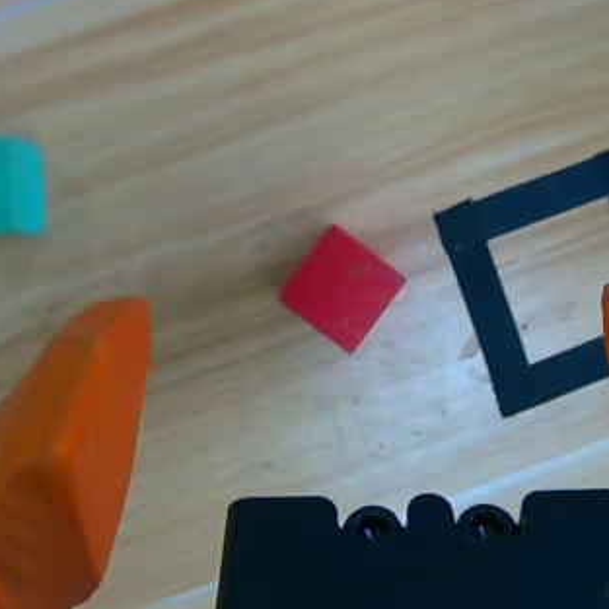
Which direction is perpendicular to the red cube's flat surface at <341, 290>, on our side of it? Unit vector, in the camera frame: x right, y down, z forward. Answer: (0.00, 0.06, -1.00)
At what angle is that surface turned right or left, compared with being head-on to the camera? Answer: 3° right.
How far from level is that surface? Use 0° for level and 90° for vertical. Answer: 1°.
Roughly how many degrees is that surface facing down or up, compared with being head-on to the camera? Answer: 2° down.
